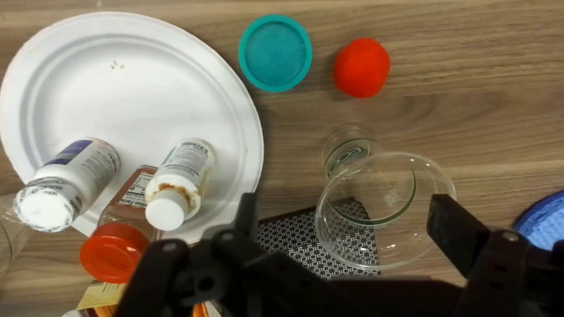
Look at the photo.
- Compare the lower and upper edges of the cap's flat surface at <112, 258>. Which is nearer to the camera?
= upper
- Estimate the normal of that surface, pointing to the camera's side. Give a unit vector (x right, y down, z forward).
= (0.03, 0.38, -0.93)
